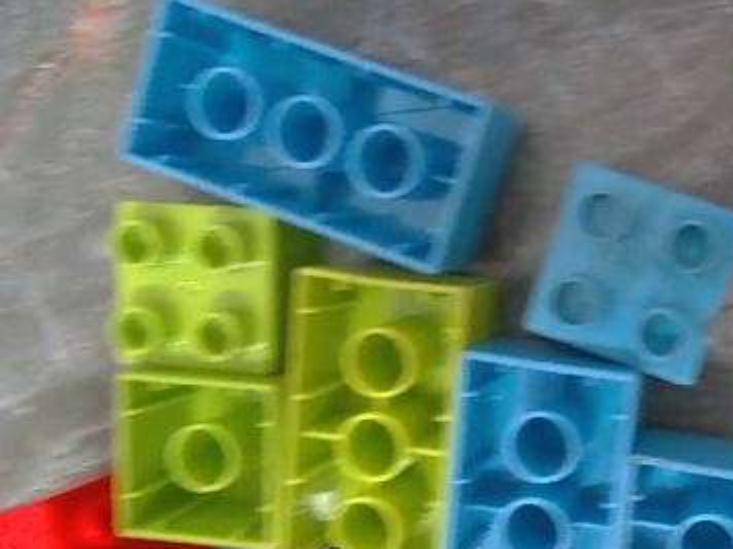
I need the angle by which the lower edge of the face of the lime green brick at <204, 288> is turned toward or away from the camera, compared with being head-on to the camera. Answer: 6 degrees away
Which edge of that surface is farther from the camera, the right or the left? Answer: left
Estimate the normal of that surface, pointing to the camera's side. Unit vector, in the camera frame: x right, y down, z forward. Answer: (-0.45, 0.07, -0.89)
